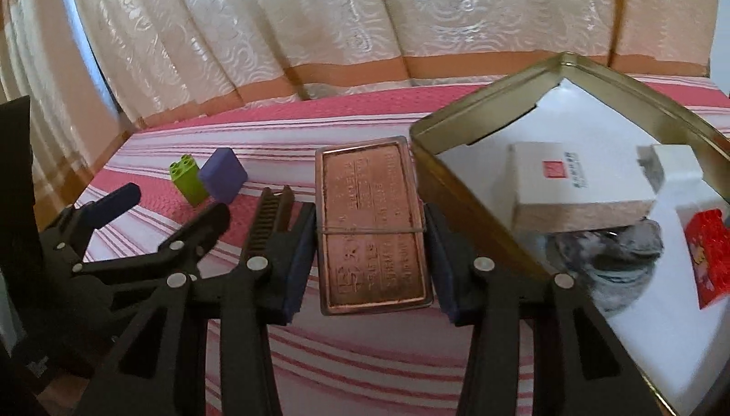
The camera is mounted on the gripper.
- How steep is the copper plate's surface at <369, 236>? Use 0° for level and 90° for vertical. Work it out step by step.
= Normal (right, down, forward): [-0.12, -0.38, -0.92]
Up: [-0.23, -0.62, -0.75]
Result: 18°.
